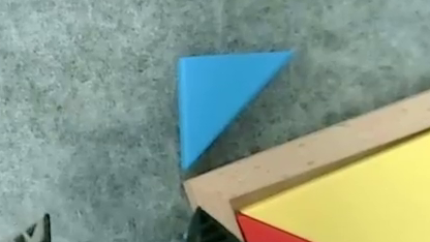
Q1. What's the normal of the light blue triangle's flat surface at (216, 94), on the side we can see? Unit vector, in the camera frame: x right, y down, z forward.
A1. [0.15, -0.09, -0.99]

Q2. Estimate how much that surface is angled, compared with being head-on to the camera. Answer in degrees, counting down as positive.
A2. -8

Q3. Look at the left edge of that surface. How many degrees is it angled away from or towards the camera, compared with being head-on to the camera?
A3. 9° towards the camera

